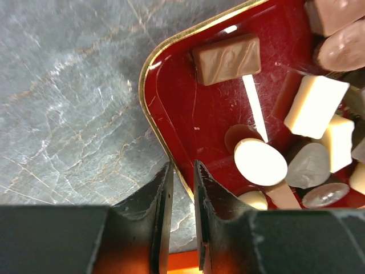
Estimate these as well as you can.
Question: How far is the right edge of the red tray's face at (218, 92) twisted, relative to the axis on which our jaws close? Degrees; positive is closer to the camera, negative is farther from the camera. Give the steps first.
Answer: Normal (right, down, forward): [0.06, 0.43, -0.90]
Line between the fingertips: [1.00, -0.01, -0.02]
Result: -4

